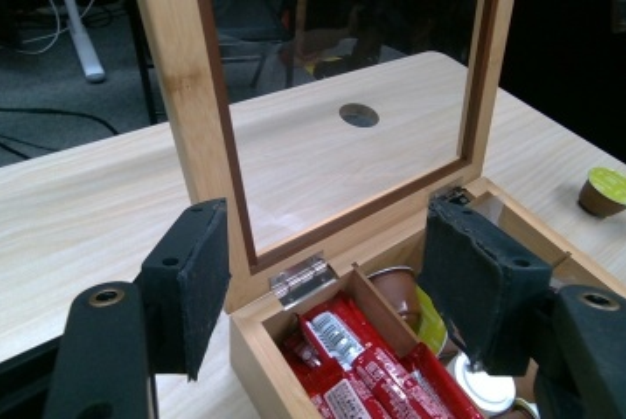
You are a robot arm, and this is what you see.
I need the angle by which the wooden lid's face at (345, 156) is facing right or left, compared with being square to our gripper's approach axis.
36° right
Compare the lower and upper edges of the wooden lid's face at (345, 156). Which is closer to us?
Upper
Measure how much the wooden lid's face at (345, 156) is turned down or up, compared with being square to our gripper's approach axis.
9° down
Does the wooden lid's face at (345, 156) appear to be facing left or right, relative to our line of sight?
Right
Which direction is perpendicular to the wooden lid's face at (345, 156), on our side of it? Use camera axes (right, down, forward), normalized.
(0.62, 0.36, -0.70)
